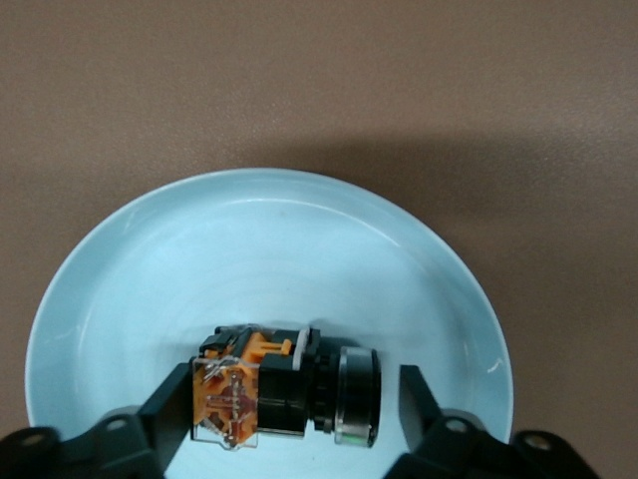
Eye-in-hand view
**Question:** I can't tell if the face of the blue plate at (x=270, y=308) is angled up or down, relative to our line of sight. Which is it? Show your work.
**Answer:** Normal (right, down, forward): [-0.02, 0.20, -0.98]
Result: Down.

